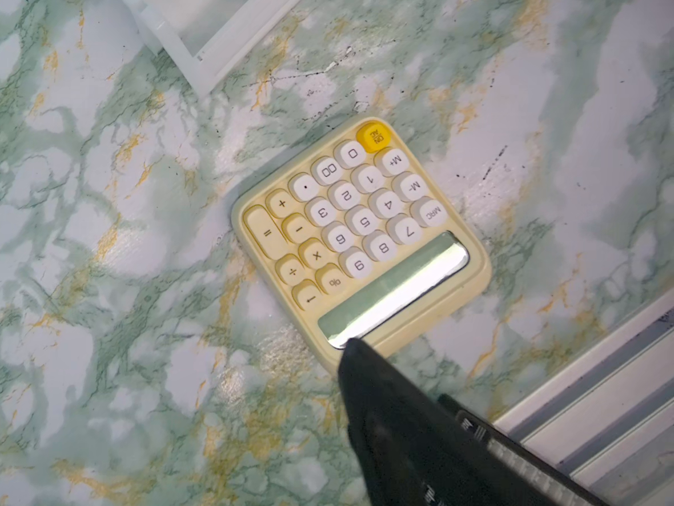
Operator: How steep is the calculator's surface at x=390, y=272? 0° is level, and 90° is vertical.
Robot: 2°
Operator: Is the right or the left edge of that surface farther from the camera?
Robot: the right edge
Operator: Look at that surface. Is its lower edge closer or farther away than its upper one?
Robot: farther away
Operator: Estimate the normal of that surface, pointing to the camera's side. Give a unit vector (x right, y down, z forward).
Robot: (0.34, 0.20, -0.92)
